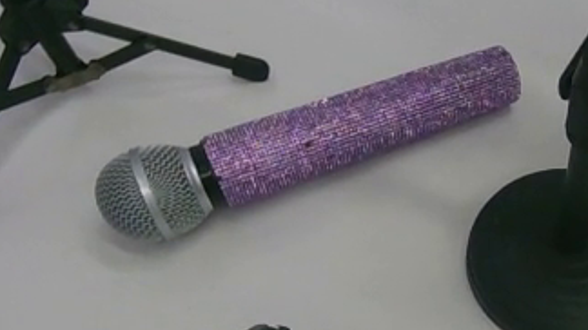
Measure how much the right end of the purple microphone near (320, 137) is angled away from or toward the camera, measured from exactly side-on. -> 9° away from the camera.
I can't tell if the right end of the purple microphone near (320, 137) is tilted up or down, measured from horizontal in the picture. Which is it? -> Up.
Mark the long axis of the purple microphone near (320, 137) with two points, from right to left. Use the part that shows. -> (516, 67) and (103, 215)
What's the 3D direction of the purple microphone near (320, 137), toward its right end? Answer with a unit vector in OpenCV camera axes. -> [0.92, -0.37, 0.11]
